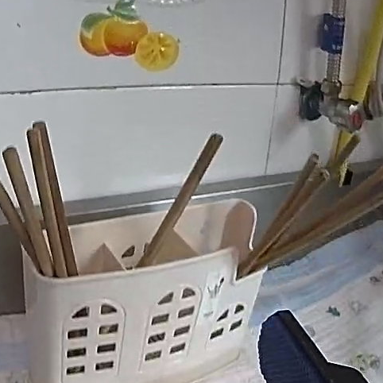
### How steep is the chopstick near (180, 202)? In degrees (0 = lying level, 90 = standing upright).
66 degrees

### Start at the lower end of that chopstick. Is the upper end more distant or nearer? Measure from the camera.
Nearer

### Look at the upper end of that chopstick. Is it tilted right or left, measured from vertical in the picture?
Right

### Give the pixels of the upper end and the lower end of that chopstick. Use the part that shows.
(219, 133) and (140, 270)

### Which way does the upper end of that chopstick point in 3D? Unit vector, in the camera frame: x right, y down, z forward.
x=0.49, y=-0.84, z=-0.23

